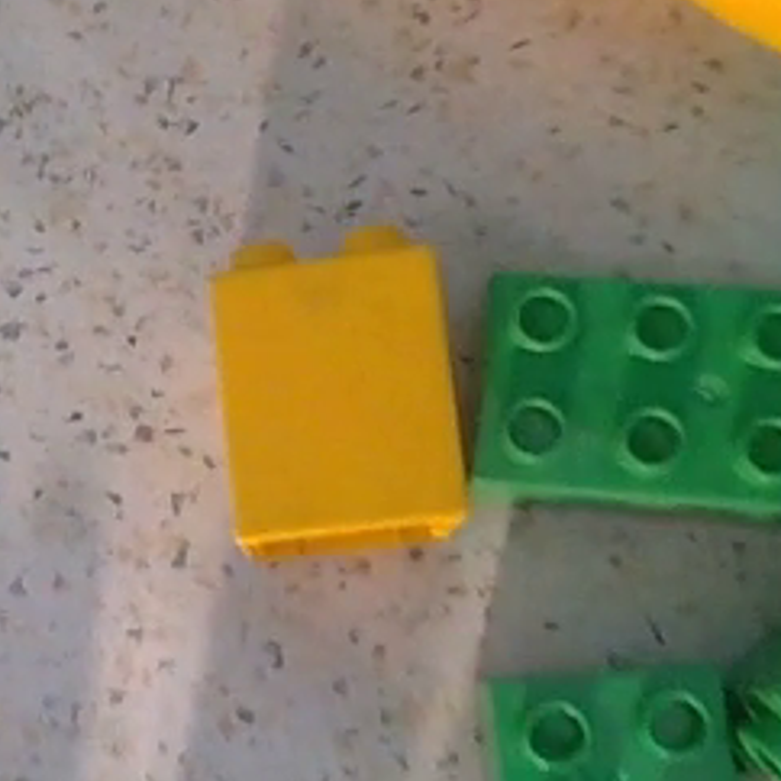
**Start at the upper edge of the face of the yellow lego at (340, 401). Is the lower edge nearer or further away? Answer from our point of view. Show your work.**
Normal (right, down, forward): (0.04, -0.21, -0.98)
Result: Nearer

